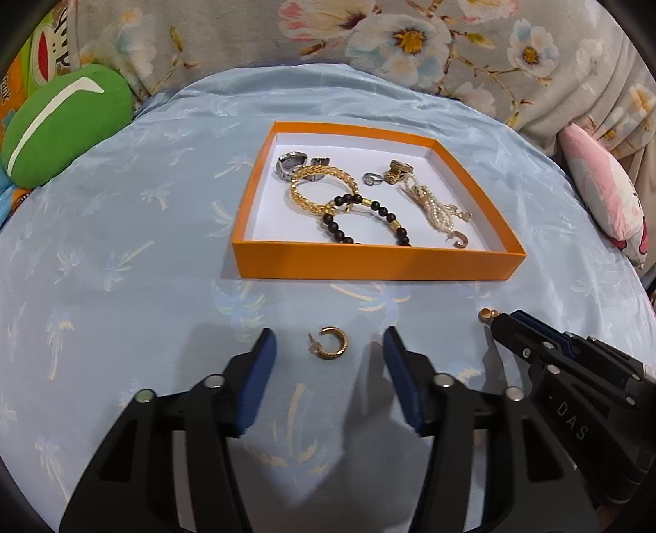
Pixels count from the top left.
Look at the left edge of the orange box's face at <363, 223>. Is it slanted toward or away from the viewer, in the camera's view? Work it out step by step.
Normal (right, down, forward): [0.10, -0.63, -0.77]
Result: toward
